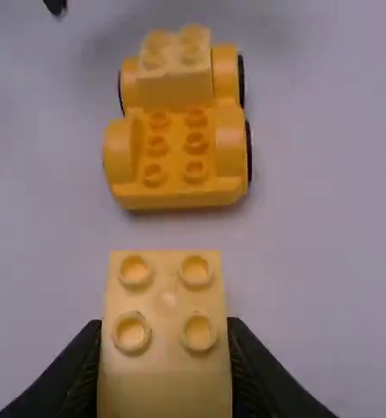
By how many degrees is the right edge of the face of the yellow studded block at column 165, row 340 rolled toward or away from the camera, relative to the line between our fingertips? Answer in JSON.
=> {"direction": "toward", "degrees": 3}
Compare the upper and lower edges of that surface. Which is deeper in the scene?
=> upper
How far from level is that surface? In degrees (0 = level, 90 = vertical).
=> 7 degrees
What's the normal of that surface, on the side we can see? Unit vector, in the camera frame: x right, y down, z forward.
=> (0.00, -0.54, -0.84)
